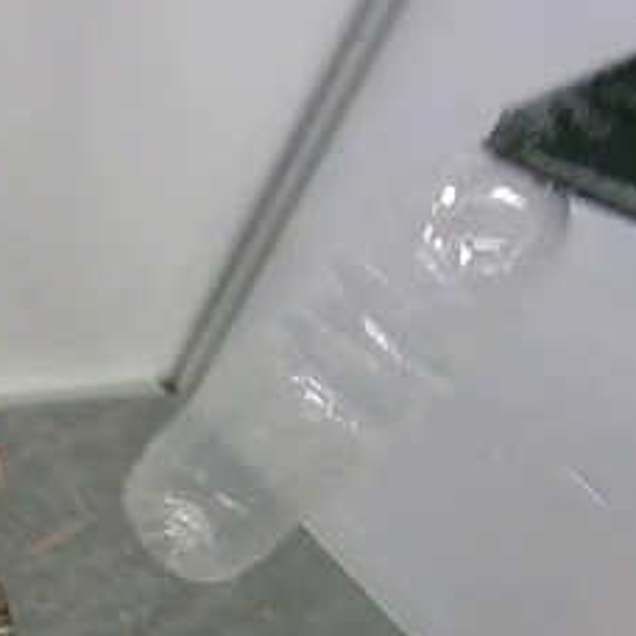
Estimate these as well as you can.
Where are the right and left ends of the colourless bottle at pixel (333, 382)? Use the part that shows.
(542, 177) and (155, 557)
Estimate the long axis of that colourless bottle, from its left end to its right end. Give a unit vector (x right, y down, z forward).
(0.68, -0.70, -0.23)
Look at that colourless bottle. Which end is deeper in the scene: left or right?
The left end.
